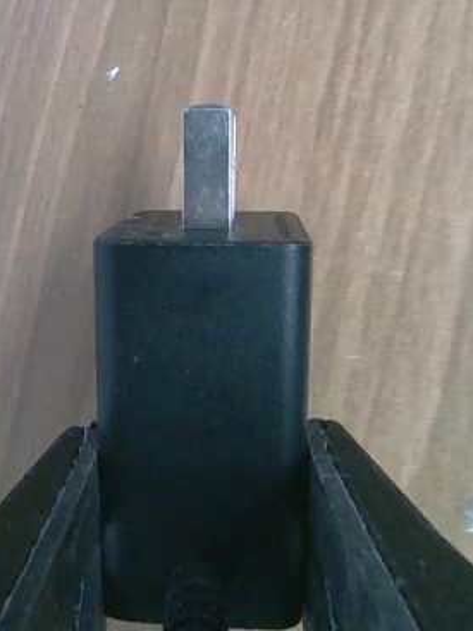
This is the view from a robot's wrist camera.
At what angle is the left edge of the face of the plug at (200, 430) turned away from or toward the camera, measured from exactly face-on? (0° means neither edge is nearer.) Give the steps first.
Normal (right, down, forward): (-0.02, 0.19, -0.98)
Result: 5° away
